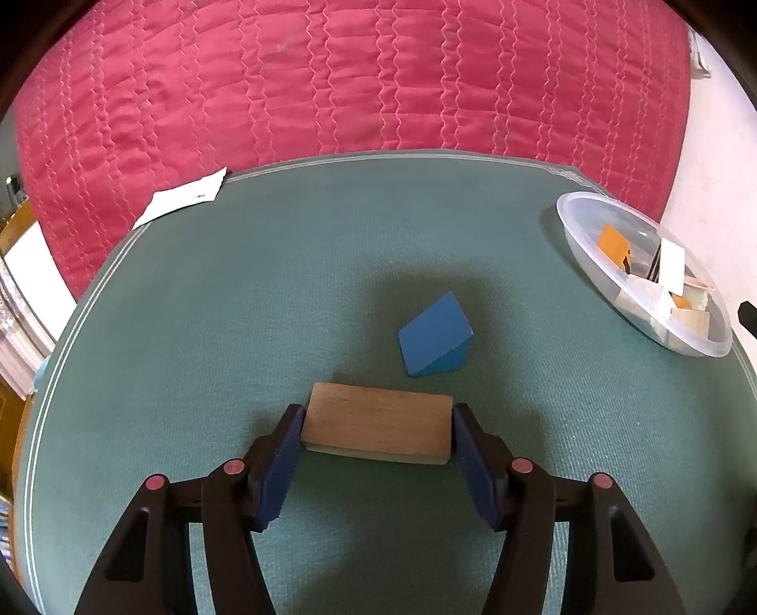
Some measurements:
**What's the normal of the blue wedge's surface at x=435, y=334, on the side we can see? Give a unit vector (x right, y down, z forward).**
[-0.71, -0.40, -0.58]

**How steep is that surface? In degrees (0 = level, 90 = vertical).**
45°

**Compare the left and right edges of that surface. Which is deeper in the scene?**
the left edge

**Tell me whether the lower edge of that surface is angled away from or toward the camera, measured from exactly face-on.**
toward the camera

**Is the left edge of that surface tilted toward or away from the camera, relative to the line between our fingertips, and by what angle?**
46° away from the camera

